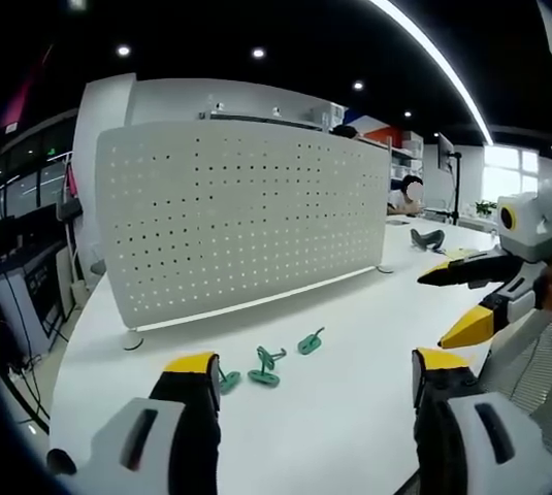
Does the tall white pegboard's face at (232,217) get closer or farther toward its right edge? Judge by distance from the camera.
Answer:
Farther
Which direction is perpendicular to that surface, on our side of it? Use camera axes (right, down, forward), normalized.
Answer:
x=0.45, y=0.24, z=-0.86
